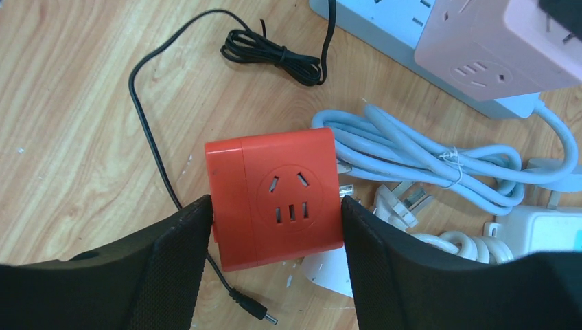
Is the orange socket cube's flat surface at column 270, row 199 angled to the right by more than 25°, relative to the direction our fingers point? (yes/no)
no

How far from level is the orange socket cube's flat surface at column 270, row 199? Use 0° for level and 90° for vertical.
5°

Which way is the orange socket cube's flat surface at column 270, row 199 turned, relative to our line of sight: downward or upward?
down

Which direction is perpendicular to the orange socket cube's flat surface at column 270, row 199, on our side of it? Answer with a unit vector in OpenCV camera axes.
[0.18, 0.12, -0.98]

